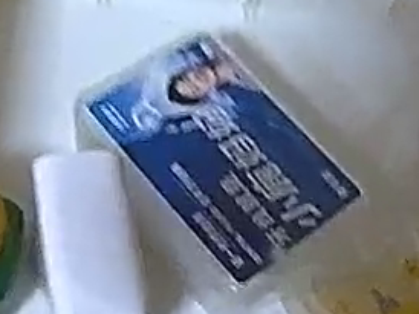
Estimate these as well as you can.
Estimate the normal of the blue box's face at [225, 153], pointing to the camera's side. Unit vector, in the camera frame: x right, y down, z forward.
(0.15, -0.49, -0.86)
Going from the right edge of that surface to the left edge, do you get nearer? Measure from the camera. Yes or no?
Yes
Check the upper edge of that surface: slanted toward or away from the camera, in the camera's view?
Away
